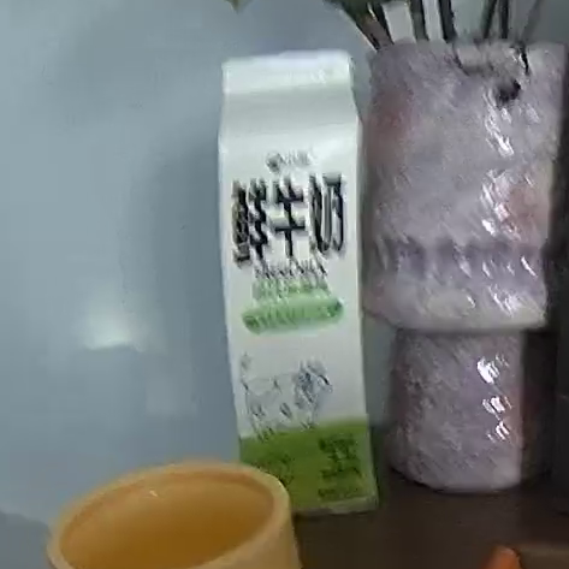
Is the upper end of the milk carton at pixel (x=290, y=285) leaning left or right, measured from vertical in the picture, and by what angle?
2 degrees left
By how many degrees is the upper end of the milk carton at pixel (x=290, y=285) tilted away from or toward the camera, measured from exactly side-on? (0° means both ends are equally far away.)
9 degrees toward
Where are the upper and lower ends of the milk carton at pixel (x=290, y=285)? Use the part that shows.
(x=294, y=53) and (x=310, y=517)
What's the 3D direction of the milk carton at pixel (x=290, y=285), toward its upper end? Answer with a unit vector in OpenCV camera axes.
[-0.07, -0.99, -0.15]
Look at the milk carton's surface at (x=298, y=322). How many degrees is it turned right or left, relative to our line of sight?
6 degrees right
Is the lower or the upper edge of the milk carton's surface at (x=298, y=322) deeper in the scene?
lower
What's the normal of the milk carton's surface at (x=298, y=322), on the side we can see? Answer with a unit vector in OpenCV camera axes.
[0.09, 0.16, -0.98]
